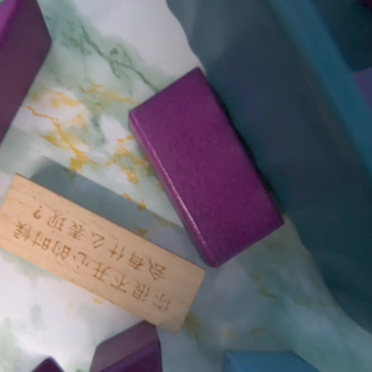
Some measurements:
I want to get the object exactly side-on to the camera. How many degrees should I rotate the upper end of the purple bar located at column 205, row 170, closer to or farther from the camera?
turn it closer to the camera by 1 degree
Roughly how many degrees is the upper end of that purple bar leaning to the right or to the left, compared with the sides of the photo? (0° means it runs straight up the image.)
left by 29 degrees
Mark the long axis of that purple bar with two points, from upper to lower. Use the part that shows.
column 160, row 88 and column 248, row 250
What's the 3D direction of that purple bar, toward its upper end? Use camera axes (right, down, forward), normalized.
x=-0.51, y=-0.86, z=0.01
